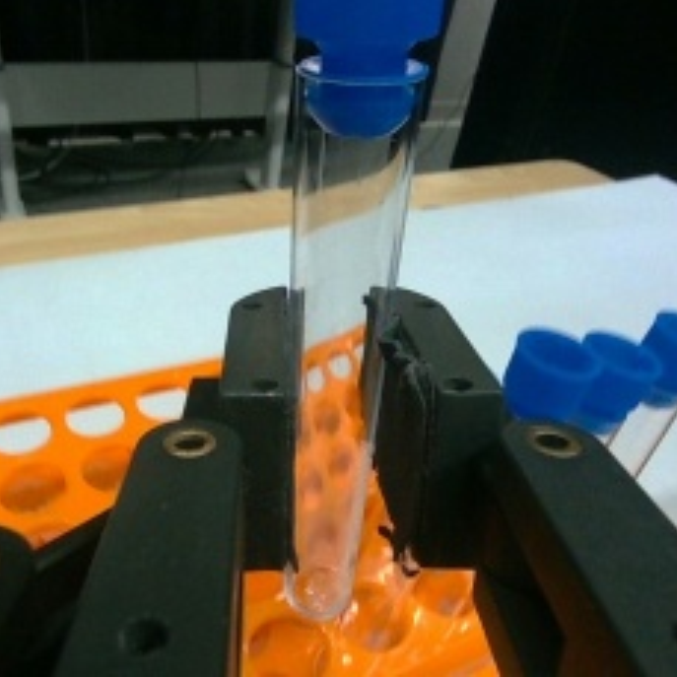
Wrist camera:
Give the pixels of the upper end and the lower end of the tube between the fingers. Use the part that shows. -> column 358, row 61 and column 319, row 619
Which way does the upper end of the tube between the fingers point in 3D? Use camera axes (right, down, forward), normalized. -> x=0.06, y=-0.84, z=-0.54
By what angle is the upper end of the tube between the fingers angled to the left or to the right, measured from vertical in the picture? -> 4 deg right.
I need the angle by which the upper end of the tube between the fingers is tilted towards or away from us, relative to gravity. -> 1 deg away.
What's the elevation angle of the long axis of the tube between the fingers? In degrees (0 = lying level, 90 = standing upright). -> 83 deg.
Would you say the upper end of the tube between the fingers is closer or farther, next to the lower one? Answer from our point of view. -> Closer.
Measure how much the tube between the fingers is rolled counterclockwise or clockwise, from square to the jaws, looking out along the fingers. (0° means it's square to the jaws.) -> 0 deg.
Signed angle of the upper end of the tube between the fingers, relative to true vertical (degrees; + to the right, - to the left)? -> -7
